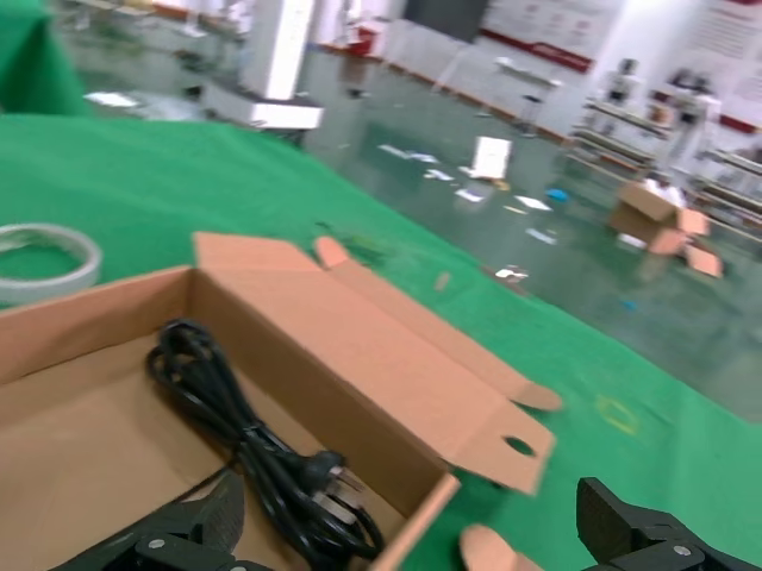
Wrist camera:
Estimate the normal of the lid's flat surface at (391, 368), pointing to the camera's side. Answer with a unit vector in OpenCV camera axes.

[0.47, -0.85, -0.23]

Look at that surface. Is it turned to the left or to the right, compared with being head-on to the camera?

to the right

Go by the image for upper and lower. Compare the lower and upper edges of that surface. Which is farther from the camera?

the upper edge

